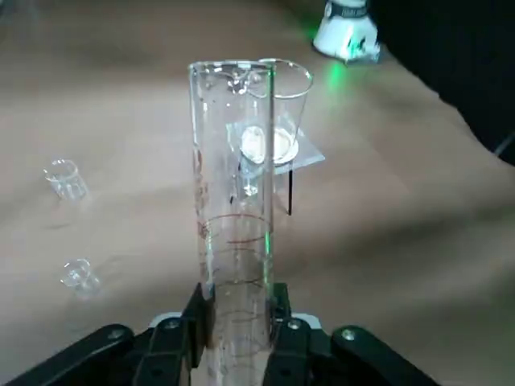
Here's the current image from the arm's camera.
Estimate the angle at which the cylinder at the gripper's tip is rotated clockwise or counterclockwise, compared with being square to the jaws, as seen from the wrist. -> 1 degree counterclockwise
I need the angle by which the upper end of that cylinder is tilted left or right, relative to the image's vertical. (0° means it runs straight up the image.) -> 3 degrees left
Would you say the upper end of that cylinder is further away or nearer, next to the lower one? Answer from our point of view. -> Nearer
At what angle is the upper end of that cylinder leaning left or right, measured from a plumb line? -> 10 degrees left
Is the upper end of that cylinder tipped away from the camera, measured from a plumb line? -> Yes
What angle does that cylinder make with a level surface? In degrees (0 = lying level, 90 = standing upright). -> 52 degrees
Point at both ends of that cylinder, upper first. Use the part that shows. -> x=228, y=61 and x=243, y=385
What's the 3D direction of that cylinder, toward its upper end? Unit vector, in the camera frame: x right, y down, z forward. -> x=-0.03, y=-0.97, z=-0.22
